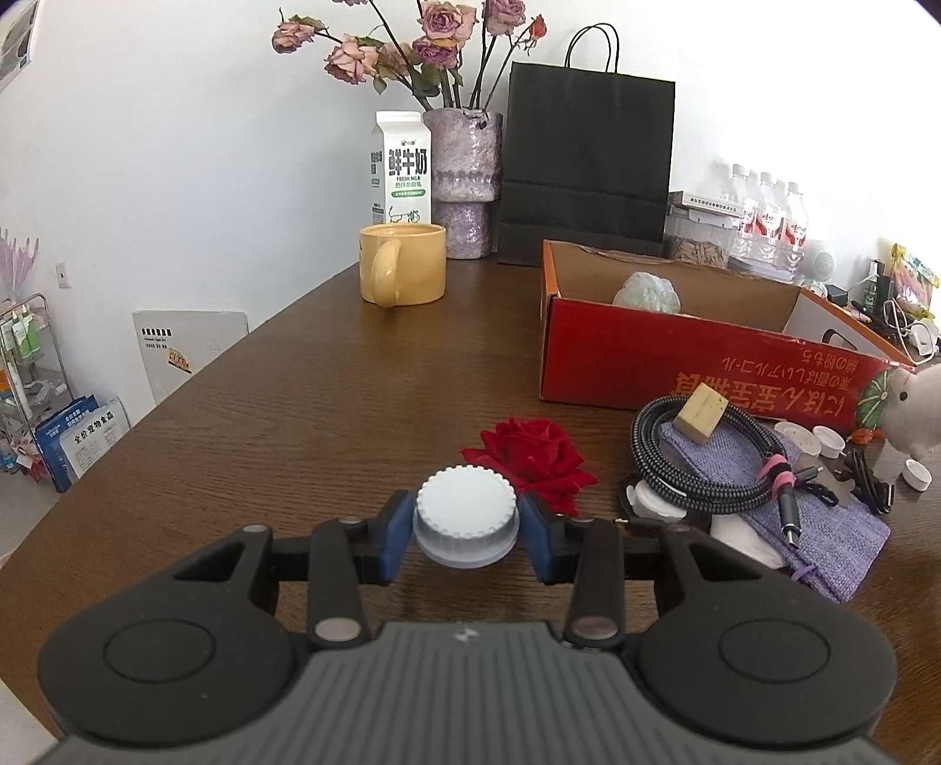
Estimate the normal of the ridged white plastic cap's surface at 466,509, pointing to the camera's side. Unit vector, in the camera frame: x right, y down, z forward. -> x=-0.06, y=-0.84, z=-0.54
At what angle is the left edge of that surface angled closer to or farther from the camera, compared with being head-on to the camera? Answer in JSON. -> {"direction": "farther", "degrees": 5}
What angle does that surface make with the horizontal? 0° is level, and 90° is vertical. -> 7 deg
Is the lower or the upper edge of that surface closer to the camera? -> the lower edge
